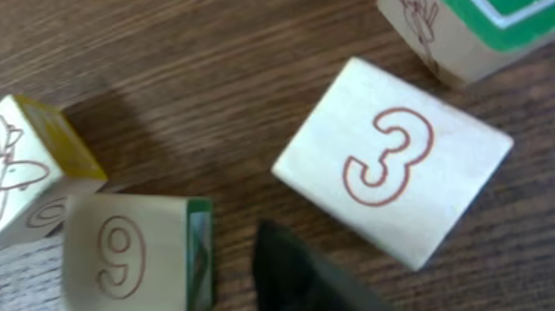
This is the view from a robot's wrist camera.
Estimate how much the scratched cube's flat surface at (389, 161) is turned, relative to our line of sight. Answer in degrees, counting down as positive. -3
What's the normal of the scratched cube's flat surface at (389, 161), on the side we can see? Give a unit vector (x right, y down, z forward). [-0.10, -0.05, -0.99]
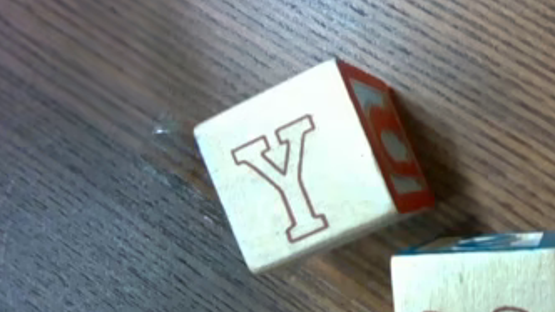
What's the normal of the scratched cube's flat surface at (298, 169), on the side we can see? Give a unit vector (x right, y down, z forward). [-0.49, -0.03, -0.87]
